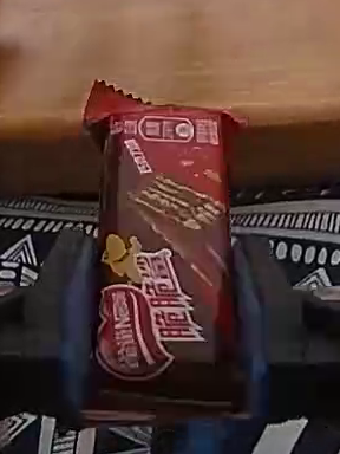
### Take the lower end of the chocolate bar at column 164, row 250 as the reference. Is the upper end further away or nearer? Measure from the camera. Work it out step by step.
Ends: upper column 163, row 82; lower column 166, row 417
Axis, lower to upper (right, down, forward): (-0.01, -0.70, 0.72)
Result: further away

